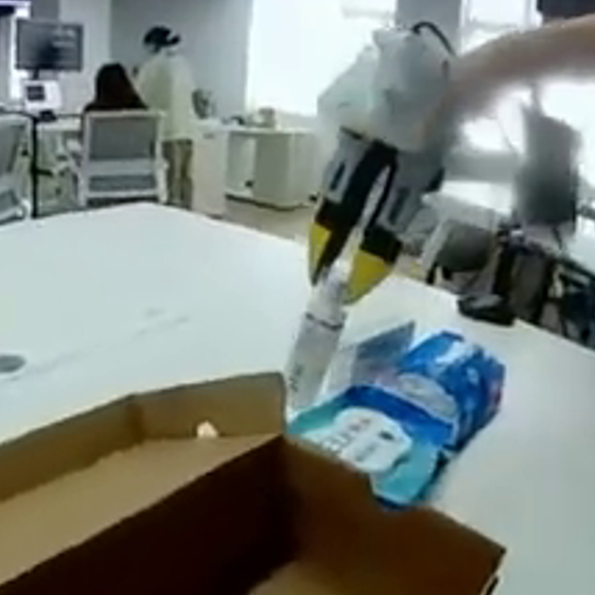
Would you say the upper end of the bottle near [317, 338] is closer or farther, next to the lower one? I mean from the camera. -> closer
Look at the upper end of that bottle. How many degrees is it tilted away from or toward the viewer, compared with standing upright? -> away from the viewer by 2 degrees
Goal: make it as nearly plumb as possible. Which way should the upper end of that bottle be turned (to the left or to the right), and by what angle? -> turn it to the left by 8 degrees
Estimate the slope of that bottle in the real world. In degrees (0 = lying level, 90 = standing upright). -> 82 degrees
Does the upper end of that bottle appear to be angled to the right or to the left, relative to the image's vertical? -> to the right
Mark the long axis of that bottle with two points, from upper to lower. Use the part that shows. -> [338, 268] and [295, 408]
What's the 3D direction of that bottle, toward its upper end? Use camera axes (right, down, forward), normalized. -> [0.26, -0.92, -0.29]
